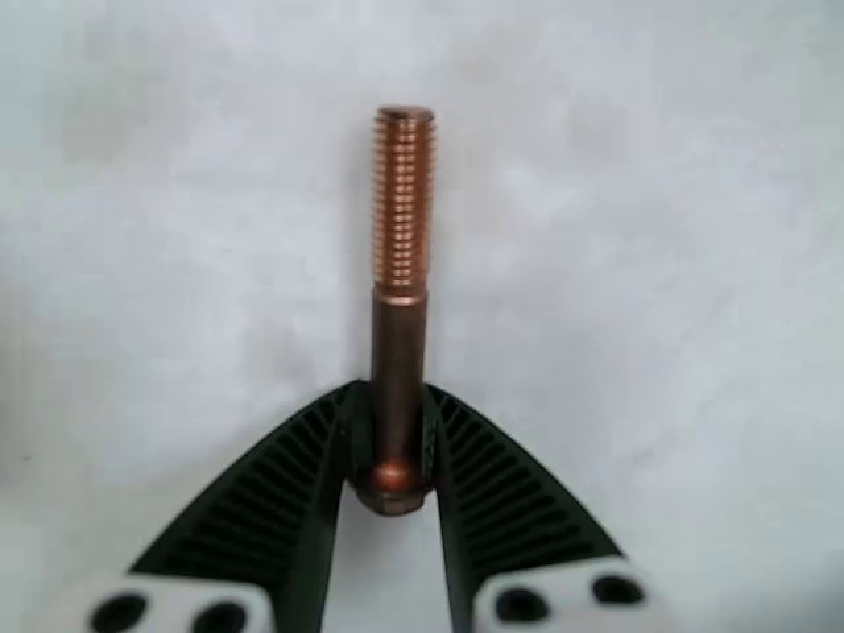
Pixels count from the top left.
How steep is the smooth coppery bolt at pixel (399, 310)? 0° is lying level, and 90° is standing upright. 3 degrees
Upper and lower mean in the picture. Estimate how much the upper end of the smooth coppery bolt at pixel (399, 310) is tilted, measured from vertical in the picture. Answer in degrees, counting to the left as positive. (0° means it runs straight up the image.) -1
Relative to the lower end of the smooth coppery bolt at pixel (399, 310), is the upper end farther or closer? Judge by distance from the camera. closer
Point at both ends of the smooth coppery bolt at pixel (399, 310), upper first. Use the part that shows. (403, 106) and (394, 513)
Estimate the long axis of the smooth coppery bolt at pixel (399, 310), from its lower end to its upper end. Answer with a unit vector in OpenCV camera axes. [0.04, -0.89, -0.46]
